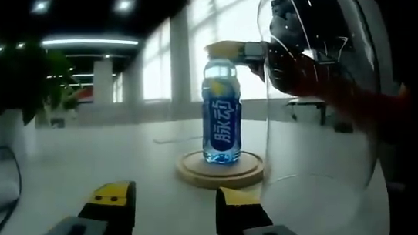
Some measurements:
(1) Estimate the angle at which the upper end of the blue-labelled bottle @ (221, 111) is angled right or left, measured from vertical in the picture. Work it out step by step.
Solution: Ends: upper (219, 58); lower (220, 163)
Result: 1° left
